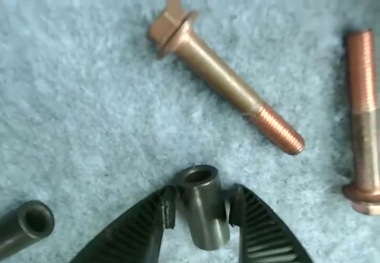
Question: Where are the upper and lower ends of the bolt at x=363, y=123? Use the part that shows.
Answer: x=362, y=31 and x=363, y=213

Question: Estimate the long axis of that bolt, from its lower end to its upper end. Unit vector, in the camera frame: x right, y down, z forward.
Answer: [-0.19, -0.95, -0.25]

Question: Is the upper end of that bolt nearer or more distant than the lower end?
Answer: Nearer.

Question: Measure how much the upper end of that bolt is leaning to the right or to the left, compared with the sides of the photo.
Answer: 0 deg.

